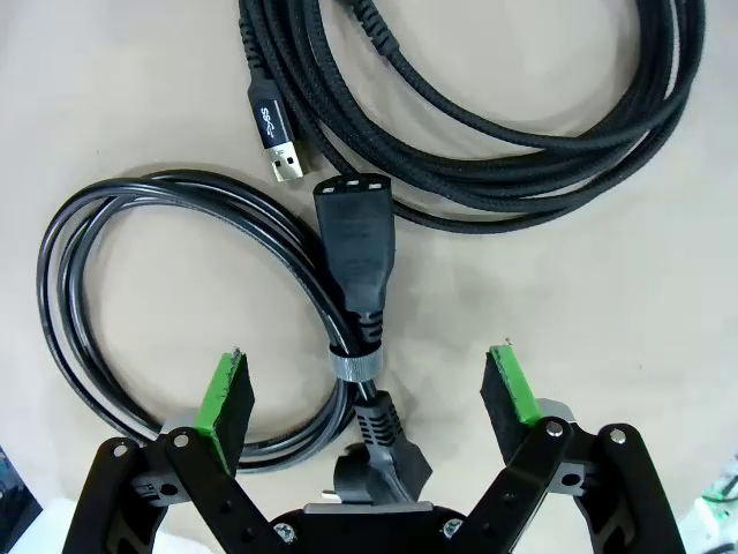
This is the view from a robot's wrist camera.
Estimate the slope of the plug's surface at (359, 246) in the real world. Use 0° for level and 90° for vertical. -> 5 degrees
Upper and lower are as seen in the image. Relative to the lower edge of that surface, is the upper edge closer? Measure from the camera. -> yep
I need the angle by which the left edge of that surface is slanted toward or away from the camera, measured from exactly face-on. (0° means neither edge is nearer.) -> 4 degrees away from the camera
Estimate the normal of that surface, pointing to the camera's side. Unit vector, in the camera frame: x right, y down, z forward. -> (-0.04, 0.50, -0.87)
